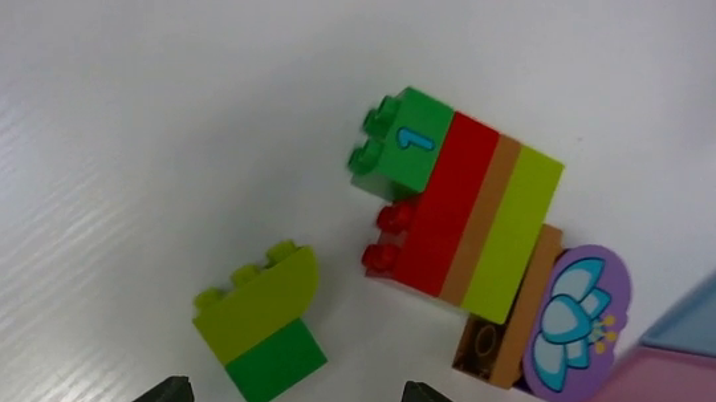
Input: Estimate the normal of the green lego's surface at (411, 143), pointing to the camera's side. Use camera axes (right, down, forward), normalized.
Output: [0.27, -0.12, -0.96]
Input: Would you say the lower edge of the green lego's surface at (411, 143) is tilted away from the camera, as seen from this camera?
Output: No
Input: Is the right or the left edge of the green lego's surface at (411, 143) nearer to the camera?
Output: The left edge
